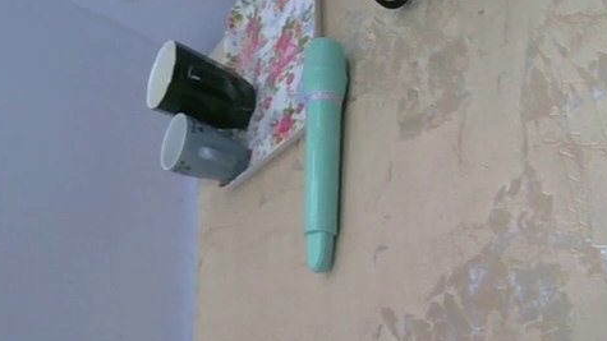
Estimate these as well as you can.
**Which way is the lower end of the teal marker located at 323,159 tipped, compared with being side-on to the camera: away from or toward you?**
Toward.

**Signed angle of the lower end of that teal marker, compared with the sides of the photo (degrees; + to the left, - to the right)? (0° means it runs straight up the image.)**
2

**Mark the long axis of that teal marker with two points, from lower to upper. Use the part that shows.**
319,272 and 327,37

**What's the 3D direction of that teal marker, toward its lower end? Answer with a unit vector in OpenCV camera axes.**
x=-0.05, y=0.94, z=-0.35

